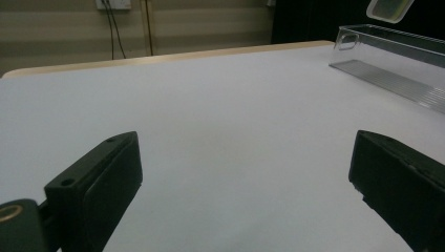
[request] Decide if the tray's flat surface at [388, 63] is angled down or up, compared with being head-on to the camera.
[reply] Down
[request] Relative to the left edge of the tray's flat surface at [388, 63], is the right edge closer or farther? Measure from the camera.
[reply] Closer
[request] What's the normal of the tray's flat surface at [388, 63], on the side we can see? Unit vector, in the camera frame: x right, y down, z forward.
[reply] (-0.86, 0.33, -0.40)
